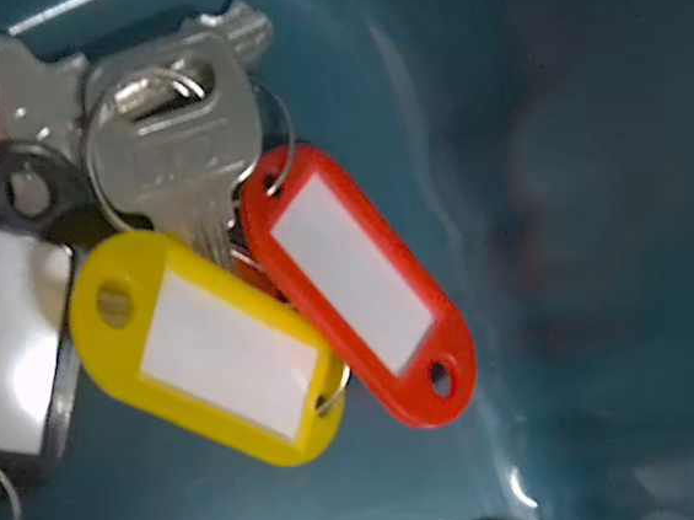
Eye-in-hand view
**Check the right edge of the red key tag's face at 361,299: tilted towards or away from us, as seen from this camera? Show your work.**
Normal (right, down, forward): [0.34, -0.08, -0.94]
Result: away from us

